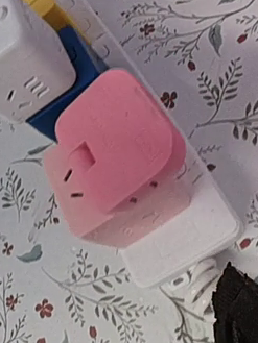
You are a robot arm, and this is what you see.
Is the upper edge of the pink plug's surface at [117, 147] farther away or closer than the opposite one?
Farther away

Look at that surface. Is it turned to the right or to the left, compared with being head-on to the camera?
Left

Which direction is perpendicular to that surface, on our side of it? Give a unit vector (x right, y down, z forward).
(-0.53, -0.17, -0.83)

